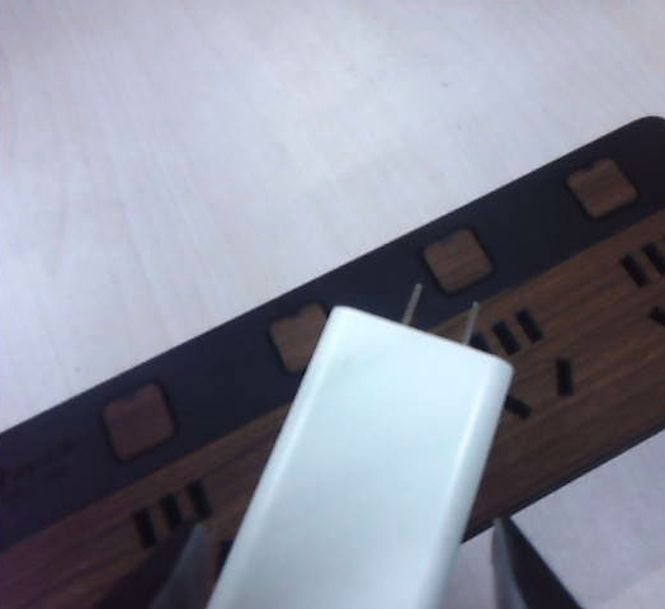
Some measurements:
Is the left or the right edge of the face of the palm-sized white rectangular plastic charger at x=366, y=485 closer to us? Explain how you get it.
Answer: Normal (right, down, forward): (-0.20, -0.36, -0.91)
Result: right
